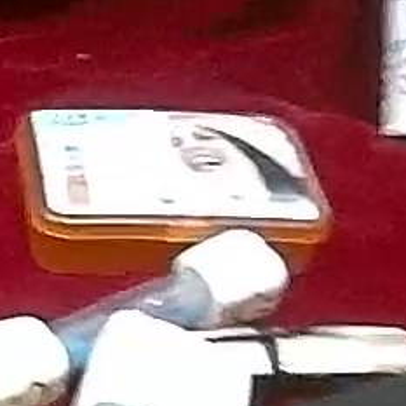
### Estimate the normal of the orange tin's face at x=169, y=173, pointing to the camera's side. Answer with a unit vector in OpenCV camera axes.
x=0.19, y=-0.76, z=-0.63

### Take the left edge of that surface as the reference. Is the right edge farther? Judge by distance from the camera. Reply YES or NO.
YES

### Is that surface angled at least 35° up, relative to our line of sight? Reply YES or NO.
YES

